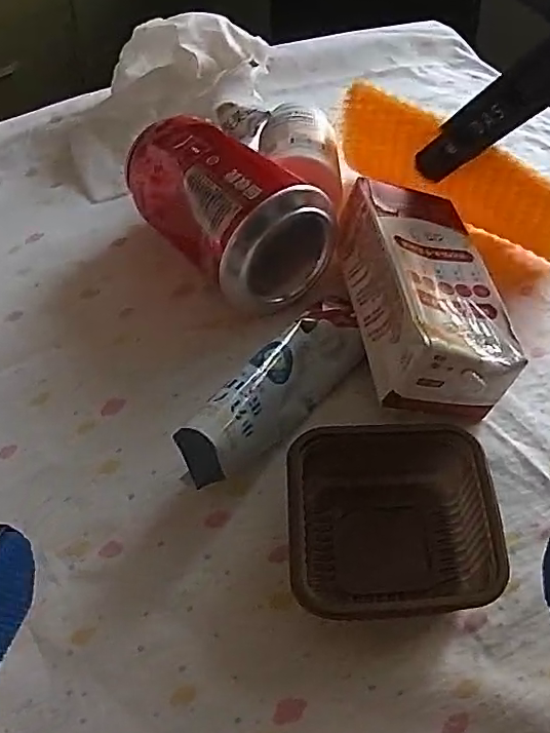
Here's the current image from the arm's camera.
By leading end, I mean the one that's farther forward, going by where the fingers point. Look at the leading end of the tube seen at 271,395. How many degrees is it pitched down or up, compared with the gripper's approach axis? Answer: up by 20°
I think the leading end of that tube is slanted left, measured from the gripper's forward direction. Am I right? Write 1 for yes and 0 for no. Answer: 0
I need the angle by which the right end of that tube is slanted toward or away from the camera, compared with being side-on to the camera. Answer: away by 42°
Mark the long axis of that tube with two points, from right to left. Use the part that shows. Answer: 358,314 and 184,475
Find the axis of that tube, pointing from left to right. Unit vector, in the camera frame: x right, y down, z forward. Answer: (0.55, -0.49, 0.67)
